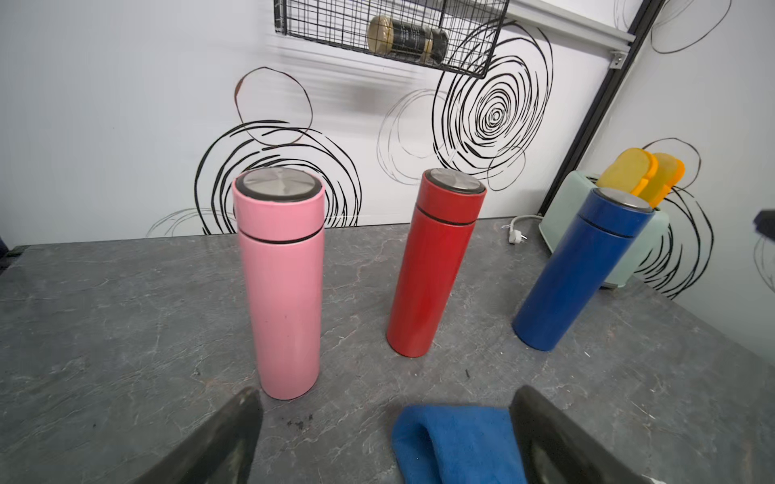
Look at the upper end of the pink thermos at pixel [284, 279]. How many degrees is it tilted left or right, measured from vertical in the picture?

3° left

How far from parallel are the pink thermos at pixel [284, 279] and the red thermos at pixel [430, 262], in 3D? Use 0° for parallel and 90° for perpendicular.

2°

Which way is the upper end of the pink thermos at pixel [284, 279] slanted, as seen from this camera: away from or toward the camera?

Toward the camera

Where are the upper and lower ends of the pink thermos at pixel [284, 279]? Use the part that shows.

[278, 167] and [292, 399]

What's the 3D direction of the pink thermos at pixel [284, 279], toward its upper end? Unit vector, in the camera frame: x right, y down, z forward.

(0.15, -0.84, -0.52)

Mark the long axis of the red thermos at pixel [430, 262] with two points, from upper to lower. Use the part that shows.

[459, 171] and [402, 355]

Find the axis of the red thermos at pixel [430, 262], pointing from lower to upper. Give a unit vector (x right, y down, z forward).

(0.17, -0.83, -0.53)

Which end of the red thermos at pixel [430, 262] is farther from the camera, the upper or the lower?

The lower end

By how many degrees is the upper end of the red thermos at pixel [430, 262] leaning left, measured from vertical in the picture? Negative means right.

-17

